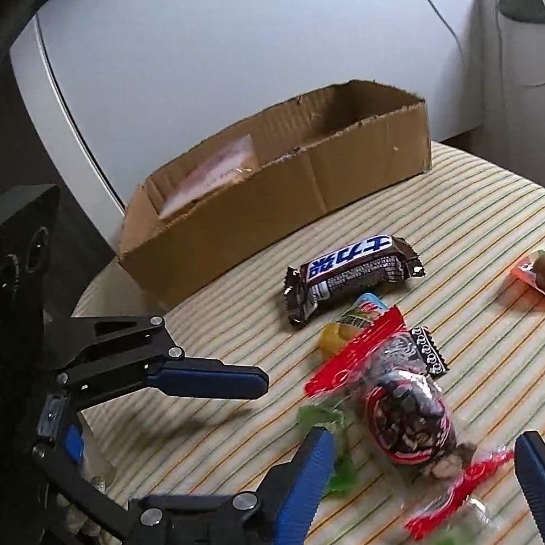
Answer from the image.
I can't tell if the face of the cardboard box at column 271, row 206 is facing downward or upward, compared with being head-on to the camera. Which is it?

down

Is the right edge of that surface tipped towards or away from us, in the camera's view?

away

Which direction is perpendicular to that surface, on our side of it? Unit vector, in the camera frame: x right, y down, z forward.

x=0.31, y=0.61, z=-0.73

